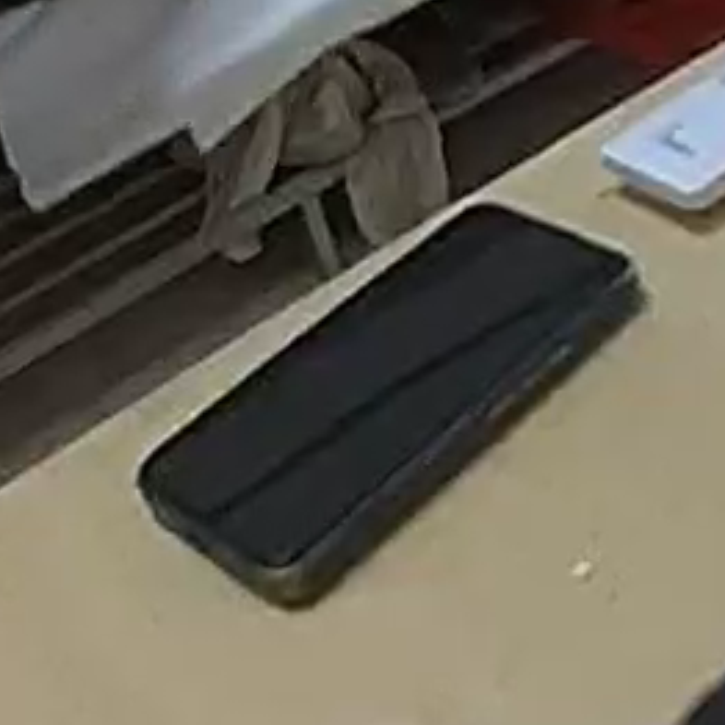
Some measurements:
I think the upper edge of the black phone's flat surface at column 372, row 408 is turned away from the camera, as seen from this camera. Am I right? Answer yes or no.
yes
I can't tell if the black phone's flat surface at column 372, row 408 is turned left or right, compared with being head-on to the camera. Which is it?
left
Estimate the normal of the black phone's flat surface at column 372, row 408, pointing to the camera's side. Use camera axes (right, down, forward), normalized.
[-0.26, -0.75, -0.61]
